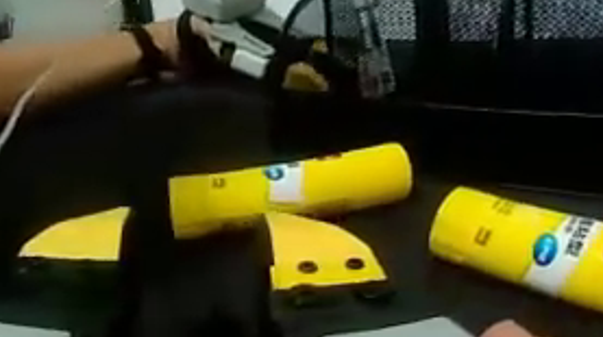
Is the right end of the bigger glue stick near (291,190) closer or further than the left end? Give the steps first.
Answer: Ends: right (411,168); left (170,204)
Axis, left to right (right, down, forward): (0.97, -0.13, 0.21)
Result: Further.
